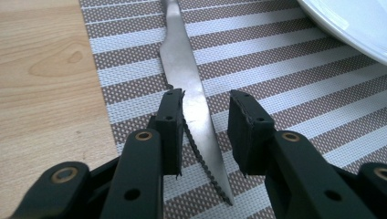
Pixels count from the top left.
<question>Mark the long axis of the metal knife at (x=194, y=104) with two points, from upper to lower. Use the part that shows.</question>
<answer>(x=162, y=0) and (x=226, y=206)</answer>
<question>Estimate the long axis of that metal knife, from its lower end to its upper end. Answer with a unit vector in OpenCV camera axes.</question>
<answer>(-0.28, -0.91, 0.30)</answer>
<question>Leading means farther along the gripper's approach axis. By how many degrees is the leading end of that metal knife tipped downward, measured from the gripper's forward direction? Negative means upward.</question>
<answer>-54</answer>
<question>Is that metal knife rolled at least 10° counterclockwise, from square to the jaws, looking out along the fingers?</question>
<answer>yes</answer>
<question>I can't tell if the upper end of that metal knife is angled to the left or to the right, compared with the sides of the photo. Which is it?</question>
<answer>left</answer>
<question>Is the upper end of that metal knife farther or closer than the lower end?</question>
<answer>farther</answer>
